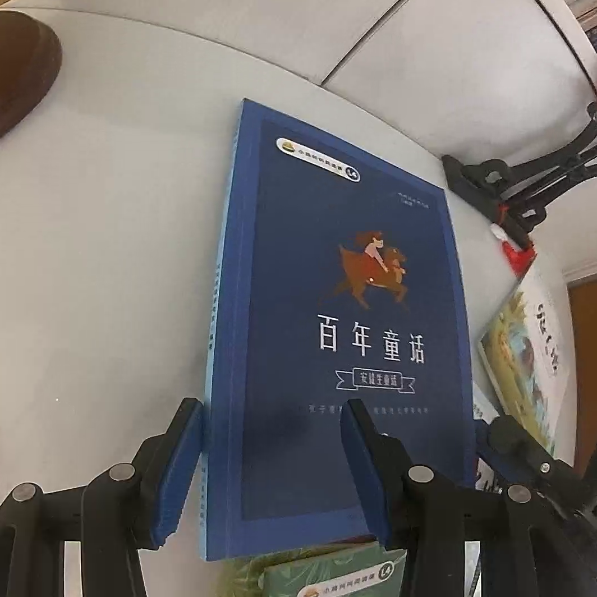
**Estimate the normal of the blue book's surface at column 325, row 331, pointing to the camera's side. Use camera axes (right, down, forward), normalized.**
[0.50, -0.32, -0.81]

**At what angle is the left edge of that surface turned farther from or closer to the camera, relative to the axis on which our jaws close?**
closer by 25°

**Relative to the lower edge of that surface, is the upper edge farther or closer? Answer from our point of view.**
farther

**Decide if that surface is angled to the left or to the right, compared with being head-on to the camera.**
right

